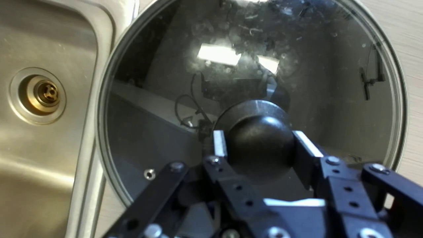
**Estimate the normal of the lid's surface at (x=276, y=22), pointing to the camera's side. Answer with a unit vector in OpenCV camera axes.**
x=-0.03, y=0.15, z=-0.99

